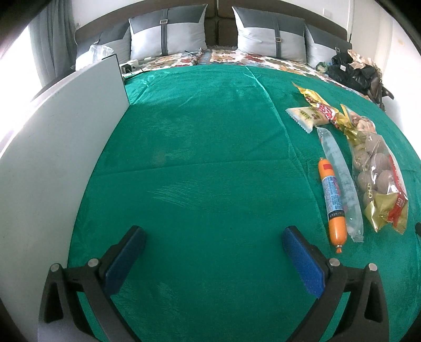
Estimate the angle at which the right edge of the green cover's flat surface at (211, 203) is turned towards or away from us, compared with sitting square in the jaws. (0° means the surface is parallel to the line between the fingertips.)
1 degree towards us

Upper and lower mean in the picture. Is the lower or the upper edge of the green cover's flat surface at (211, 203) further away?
The upper edge

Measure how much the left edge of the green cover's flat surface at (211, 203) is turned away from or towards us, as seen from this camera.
0 degrees

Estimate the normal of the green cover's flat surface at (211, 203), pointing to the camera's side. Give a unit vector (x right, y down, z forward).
[-0.01, -0.63, -0.78]

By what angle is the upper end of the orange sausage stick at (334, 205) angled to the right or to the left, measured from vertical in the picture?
10 degrees to the left

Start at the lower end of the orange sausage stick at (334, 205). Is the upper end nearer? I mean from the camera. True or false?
False

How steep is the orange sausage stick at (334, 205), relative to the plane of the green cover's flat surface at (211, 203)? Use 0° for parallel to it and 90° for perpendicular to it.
1 degree

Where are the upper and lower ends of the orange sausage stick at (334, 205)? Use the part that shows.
(322, 158) and (338, 253)

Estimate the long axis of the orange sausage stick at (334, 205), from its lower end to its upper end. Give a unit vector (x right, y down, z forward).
[0.20, -0.78, 0.60]

